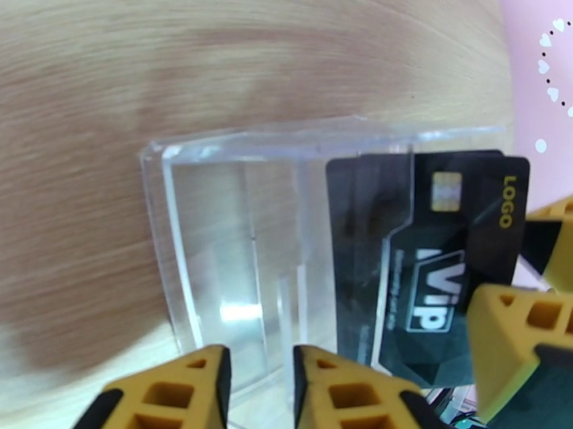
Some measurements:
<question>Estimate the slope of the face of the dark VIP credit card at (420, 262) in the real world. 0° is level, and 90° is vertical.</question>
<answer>59 deg</answer>
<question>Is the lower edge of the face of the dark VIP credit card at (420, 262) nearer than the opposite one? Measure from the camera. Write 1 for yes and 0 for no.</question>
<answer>0</answer>
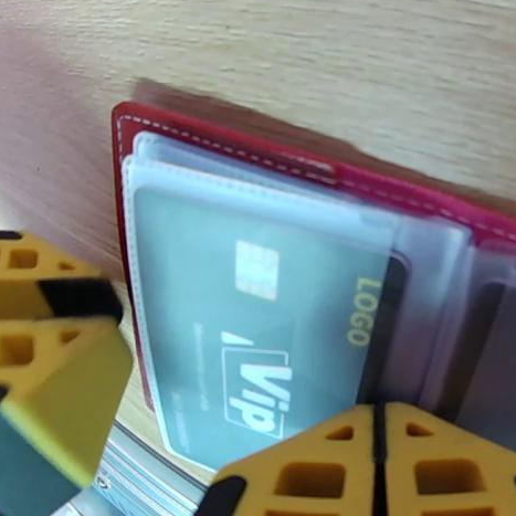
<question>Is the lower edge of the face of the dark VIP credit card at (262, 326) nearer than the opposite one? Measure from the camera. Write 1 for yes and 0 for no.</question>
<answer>0</answer>
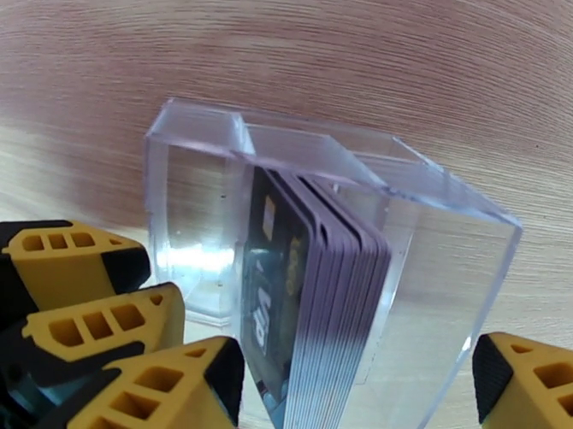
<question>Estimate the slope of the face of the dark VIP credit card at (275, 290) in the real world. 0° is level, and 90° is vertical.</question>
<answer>64 deg</answer>
